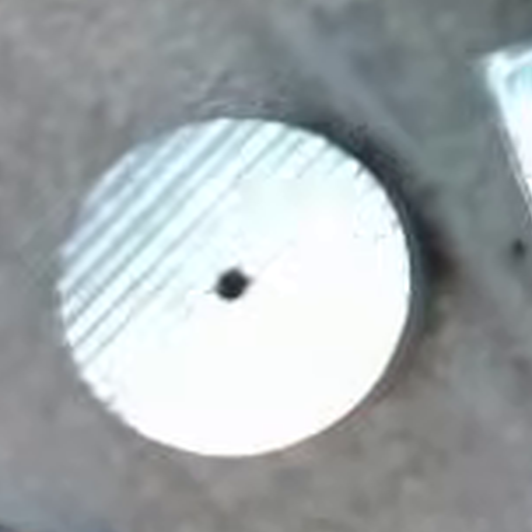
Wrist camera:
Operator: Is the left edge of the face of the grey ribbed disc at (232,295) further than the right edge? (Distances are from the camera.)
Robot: Yes.
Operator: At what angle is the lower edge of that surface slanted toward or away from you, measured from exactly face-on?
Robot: 1° toward.
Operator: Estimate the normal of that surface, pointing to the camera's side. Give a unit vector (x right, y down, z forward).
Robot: [-0.18, -0.02, -0.98]
